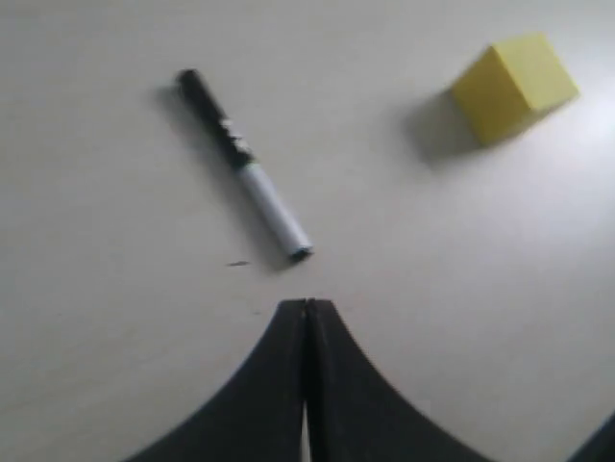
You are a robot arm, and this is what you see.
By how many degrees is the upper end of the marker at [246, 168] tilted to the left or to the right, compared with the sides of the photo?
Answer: 33 degrees to the left.
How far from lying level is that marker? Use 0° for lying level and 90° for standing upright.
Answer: 4 degrees.
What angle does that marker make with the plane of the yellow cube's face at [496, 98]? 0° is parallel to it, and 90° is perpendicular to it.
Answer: 8 degrees.
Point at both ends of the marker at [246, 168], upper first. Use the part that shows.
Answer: [182, 71] and [305, 258]
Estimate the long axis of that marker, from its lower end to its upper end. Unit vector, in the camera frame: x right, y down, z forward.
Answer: (-0.55, -0.83, 0.01)
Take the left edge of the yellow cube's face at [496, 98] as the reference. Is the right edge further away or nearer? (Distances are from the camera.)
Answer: Nearer.
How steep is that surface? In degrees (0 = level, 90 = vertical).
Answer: 83 degrees.
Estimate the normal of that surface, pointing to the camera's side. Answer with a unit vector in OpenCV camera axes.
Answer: (-0.87, 0.40, -0.30)
